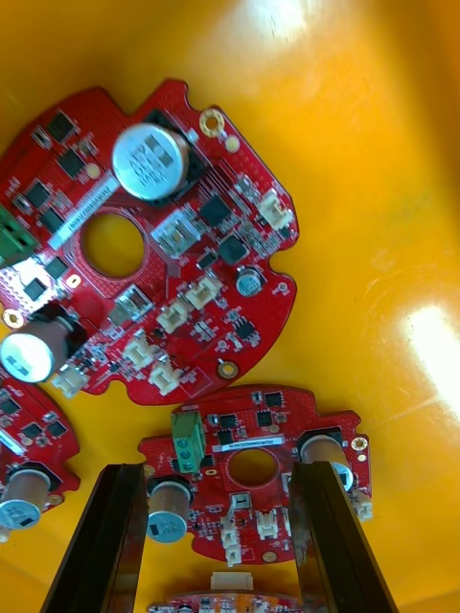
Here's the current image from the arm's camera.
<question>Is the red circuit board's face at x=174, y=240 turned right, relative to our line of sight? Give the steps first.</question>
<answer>Normal (right, down, forward): [-0.09, 0.37, -0.92]
Result: Nope</answer>
